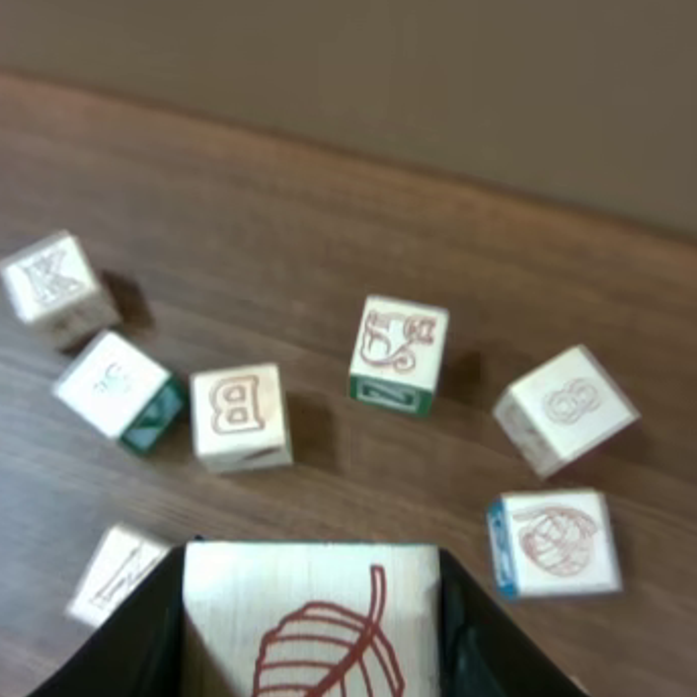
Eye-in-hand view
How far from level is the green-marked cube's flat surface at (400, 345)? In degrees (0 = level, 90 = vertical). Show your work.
Normal (right, down, forward): (-0.01, -0.35, -0.94)
Up: (-0.01, -0.38, -0.93)
Result: 2°.
